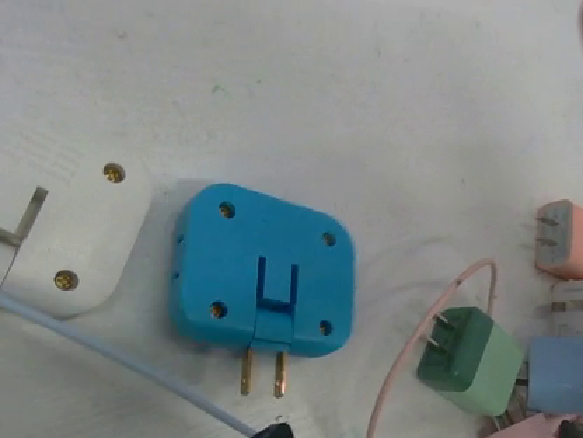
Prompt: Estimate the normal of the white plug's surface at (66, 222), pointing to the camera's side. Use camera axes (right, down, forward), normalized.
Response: (0.48, -0.18, -0.86)

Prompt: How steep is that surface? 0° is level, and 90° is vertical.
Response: 0°

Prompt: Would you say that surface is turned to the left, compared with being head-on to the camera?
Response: No

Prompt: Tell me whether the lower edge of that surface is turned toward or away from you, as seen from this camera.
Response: Toward

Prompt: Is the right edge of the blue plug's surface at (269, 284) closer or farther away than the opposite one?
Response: Farther away

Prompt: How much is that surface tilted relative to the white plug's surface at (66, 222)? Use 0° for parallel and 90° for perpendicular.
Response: 1°

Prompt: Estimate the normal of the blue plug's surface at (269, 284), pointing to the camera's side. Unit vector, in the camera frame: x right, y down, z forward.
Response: (0.48, -0.20, -0.85)

